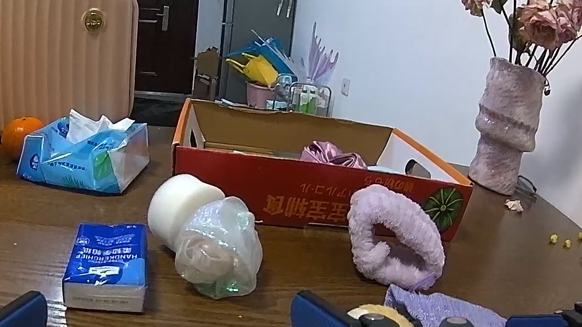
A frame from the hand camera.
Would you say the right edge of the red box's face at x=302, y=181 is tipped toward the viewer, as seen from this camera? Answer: no
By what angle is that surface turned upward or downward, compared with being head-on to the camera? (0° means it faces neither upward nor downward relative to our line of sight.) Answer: 26° down
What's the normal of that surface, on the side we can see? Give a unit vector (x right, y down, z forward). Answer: x=0.18, y=0.39, z=-0.90
